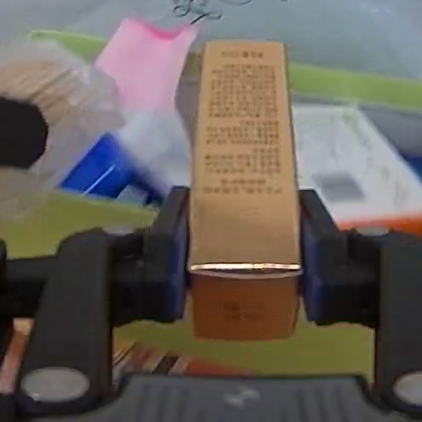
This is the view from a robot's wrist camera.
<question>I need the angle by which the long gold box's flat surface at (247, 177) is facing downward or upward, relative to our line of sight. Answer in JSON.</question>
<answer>{"direction": "up", "degrees": 42}</answer>
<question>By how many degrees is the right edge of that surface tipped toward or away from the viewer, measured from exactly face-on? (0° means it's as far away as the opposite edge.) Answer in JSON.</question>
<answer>{"direction": "toward", "degrees": 2}</answer>
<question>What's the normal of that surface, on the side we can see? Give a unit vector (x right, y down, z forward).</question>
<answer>(-0.07, -0.63, -0.78)</answer>
